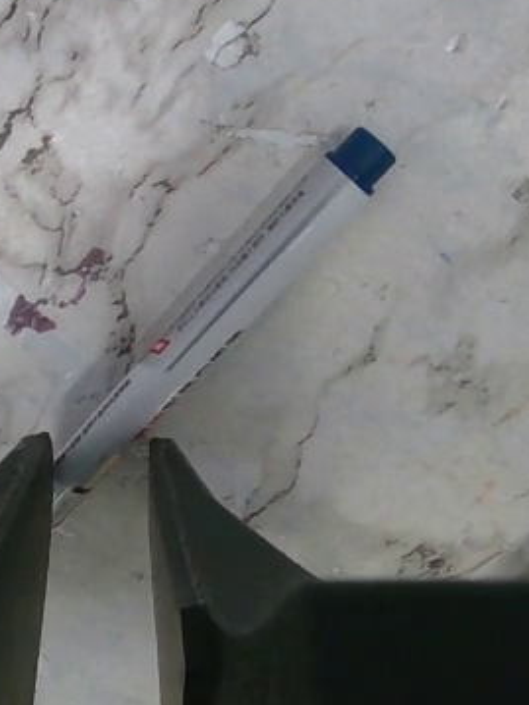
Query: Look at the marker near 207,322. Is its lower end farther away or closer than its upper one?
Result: Farther away
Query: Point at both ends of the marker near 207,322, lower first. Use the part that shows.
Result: 48,498 and 374,137
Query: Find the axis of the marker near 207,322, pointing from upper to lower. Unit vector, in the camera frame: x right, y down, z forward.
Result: x=-0.66, y=0.71, z=0.24
